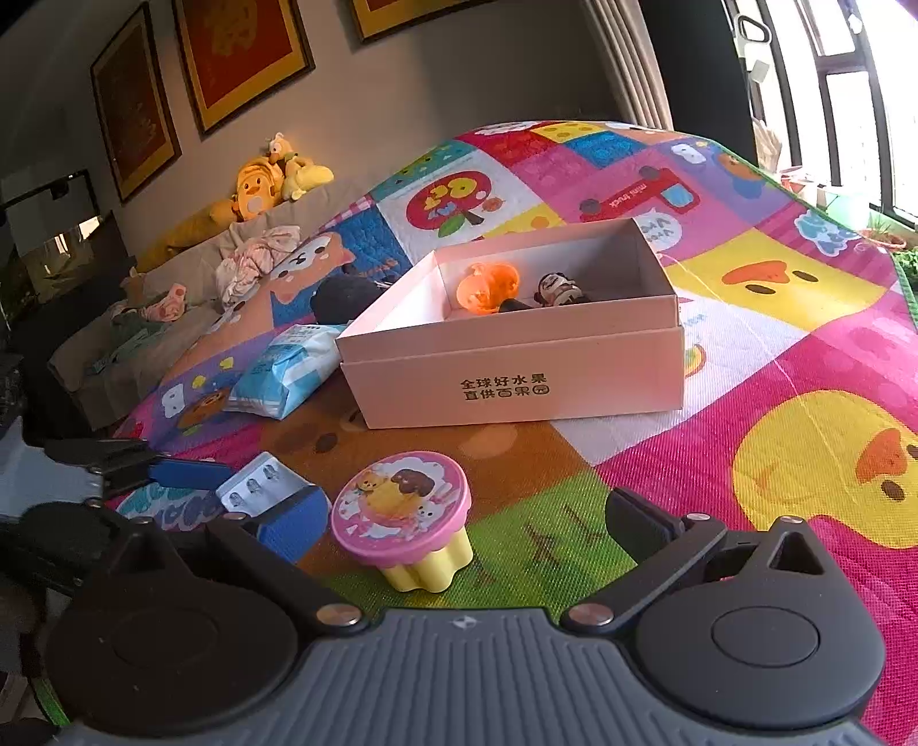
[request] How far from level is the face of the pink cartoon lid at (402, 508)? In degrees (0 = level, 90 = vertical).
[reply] 9°
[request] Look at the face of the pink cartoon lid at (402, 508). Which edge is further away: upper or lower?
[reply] The upper edge
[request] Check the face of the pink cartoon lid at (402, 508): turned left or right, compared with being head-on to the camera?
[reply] Left
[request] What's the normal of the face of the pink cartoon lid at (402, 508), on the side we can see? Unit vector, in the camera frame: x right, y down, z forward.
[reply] x=-0.26, y=-0.76, z=-0.60
